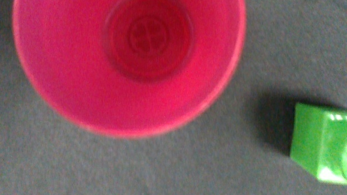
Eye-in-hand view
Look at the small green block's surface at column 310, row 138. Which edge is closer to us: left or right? the right edge
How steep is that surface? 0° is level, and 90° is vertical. 90°
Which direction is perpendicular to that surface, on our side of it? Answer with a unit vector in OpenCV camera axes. [-0.99, -0.14, -0.01]
